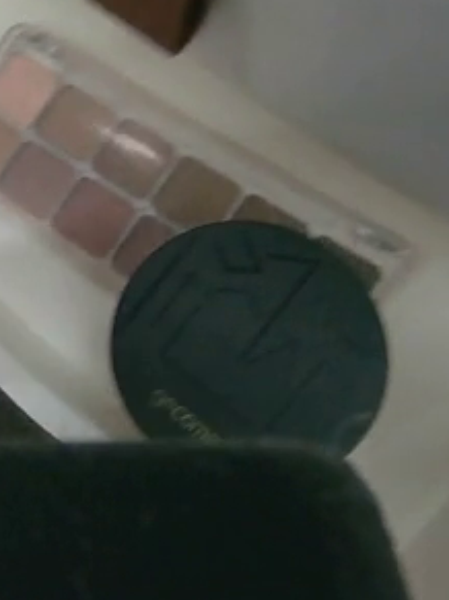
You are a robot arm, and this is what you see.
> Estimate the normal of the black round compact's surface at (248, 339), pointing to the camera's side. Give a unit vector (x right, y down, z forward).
(0.00, -0.06, -1.00)
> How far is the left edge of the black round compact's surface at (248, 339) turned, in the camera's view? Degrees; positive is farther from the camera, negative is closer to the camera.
-1
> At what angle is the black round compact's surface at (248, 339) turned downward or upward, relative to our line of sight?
Upward by 1 deg
